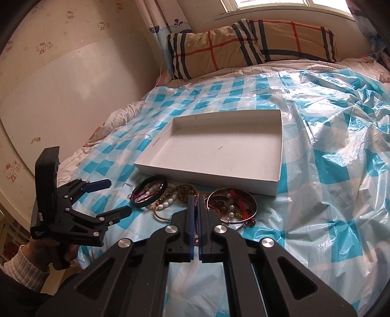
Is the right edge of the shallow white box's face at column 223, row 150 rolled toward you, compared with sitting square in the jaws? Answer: yes
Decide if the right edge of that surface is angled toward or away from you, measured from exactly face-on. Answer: toward me
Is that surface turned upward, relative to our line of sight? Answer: yes
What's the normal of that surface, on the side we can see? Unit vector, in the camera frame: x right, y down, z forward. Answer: [-0.37, -0.68, -0.63]
